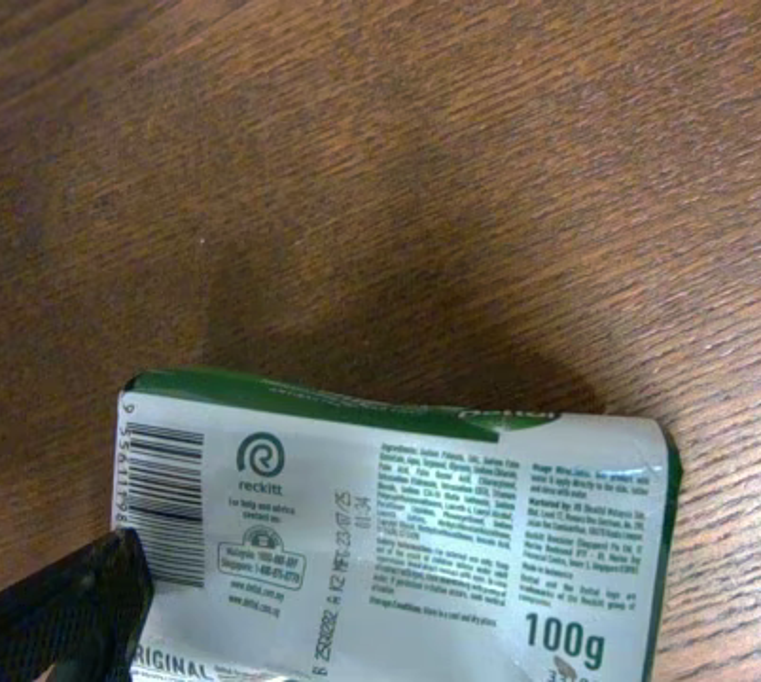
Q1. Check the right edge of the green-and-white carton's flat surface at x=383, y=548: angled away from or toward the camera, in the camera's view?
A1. toward the camera

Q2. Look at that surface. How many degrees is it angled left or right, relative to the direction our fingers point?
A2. left by 8°

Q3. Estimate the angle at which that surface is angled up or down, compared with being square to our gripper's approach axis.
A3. up by 22°

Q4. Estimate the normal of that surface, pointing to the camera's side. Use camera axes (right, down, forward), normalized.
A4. x=-0.24, y=0.04, z=-0.97

